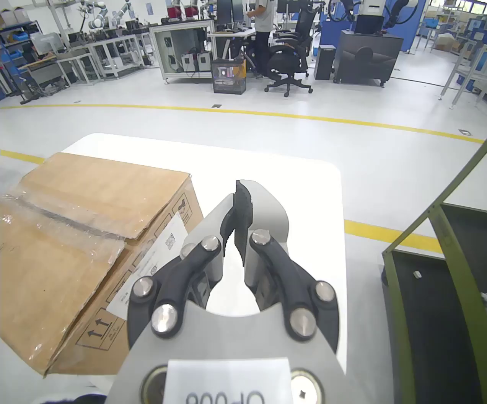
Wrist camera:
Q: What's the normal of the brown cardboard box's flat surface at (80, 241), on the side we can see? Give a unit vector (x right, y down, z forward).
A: x=-0.05, y=-0.64, z=-0.76
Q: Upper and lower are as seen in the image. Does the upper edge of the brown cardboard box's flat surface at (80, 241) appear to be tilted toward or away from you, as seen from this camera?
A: away from me
